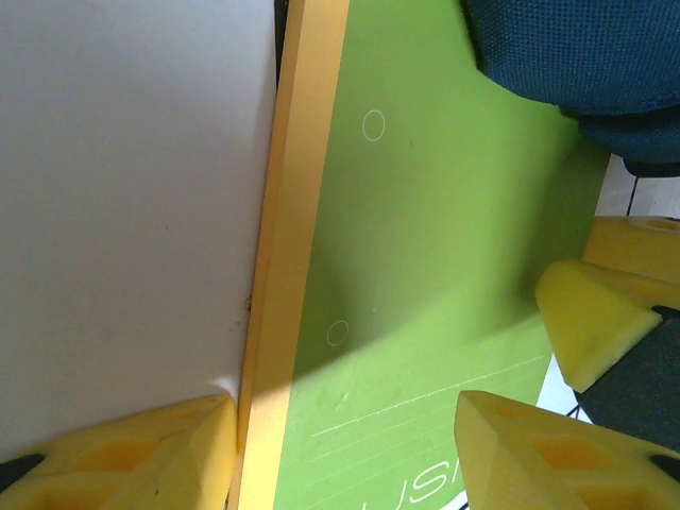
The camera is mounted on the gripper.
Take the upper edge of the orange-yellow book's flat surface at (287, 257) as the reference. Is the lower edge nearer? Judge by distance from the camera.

no

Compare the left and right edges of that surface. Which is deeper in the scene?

right

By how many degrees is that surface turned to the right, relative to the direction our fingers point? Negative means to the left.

38

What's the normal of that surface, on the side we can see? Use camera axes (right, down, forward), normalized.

(0.61, 0.29, -0.74)

